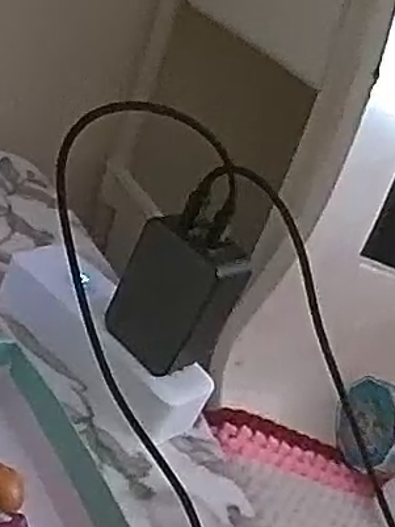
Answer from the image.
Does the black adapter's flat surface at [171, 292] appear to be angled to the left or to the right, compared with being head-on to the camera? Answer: left
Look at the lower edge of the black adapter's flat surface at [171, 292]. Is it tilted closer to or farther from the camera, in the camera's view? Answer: farther
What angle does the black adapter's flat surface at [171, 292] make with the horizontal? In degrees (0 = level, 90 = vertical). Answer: 88°
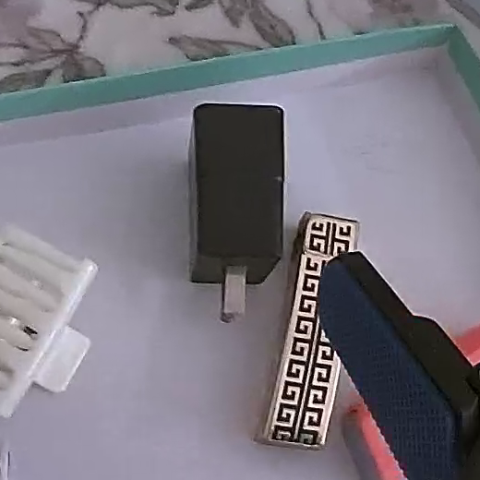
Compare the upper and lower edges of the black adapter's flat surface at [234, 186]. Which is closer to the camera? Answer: lower
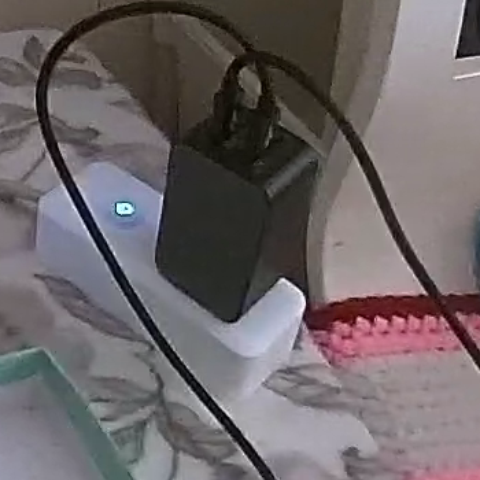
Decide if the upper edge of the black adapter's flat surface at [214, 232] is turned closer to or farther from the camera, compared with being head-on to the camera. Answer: closer
